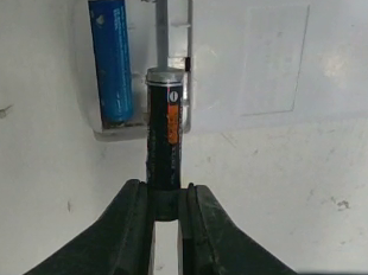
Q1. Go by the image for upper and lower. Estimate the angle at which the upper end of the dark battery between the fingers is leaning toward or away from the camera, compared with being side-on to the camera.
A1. 20° toward.

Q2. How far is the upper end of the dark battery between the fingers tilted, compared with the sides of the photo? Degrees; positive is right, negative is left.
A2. 2

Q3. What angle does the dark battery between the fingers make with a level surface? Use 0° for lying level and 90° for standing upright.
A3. 17°.

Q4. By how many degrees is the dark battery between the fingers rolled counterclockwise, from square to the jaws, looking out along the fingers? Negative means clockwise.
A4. -2

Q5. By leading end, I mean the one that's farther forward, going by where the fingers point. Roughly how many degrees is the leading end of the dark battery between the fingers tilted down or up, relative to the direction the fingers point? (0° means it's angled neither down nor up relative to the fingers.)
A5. 60° up.

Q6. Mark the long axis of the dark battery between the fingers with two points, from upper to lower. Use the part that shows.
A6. (167,68) and (163,191)

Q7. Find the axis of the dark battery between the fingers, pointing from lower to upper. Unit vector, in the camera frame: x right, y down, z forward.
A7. [0.04, -0.94, -0.35]

